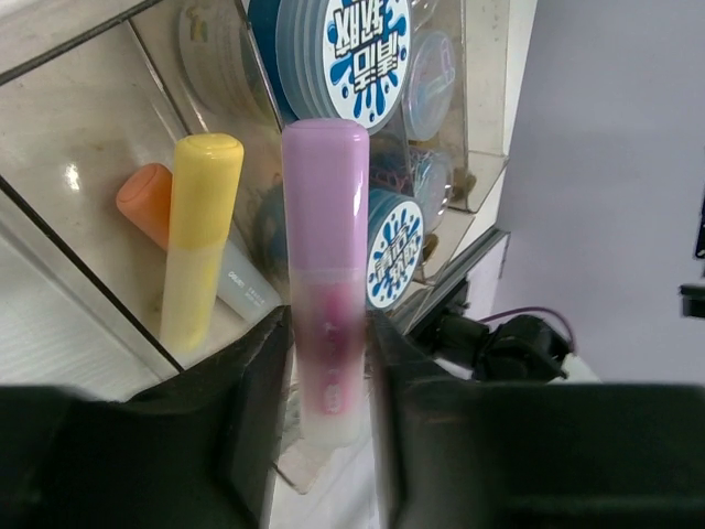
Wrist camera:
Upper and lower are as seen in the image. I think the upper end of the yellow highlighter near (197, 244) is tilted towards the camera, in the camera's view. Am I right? yes
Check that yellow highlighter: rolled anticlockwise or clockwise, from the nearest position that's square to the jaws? clockwise
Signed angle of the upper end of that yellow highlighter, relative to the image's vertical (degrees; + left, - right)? -8
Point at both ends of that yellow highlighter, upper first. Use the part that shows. (213, 132) and (182, 357)
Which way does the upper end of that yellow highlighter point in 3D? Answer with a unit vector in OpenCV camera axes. (0.31, -0.79, -0.53)
